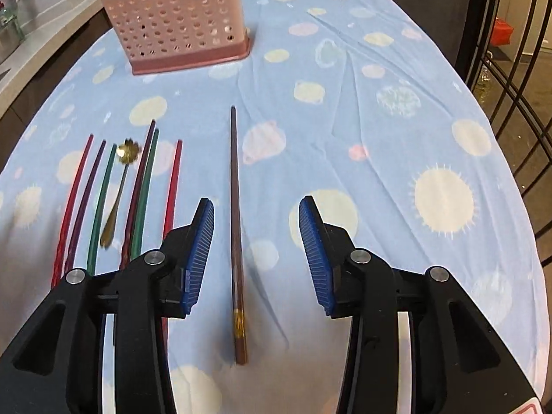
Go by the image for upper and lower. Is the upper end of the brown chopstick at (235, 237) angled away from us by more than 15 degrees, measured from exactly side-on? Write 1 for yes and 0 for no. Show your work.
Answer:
Ends: upper (233, 106); lower (241, 364)
Axis, lower to upper (right, down, forward): [-0.10, -0.88, 0.46]
Result: 1
